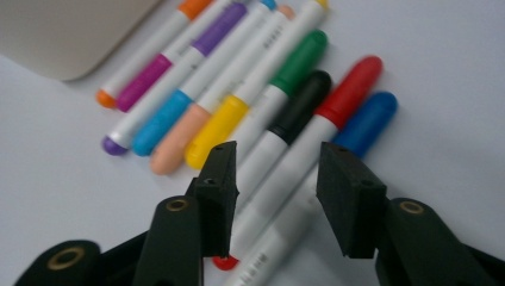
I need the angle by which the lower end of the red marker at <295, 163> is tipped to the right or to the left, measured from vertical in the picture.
Left by 37 deg

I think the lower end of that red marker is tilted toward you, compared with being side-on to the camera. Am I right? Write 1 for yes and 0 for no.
1

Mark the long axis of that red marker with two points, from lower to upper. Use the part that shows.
<217, 266> and <376, 57>

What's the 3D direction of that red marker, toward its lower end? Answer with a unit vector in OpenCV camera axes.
[-0.62, 0.78, -0.12]

